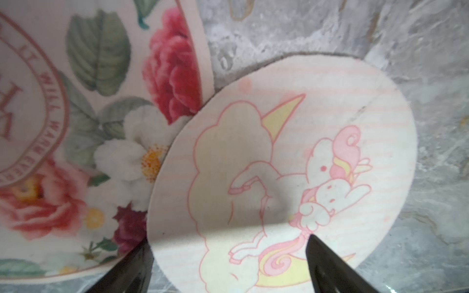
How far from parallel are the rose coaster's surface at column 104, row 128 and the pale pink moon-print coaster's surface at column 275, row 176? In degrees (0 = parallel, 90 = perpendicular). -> 1°
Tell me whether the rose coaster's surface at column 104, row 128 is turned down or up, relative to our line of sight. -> down
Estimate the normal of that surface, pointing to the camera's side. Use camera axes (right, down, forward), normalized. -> [0.21, 0.35, -0.91]
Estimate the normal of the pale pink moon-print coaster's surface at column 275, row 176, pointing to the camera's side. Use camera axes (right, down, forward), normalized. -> [0.20, 0.36, -0.91]
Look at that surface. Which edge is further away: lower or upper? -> the lower edge
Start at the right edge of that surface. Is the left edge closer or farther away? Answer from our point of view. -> closer
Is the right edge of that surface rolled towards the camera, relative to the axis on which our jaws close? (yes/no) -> no
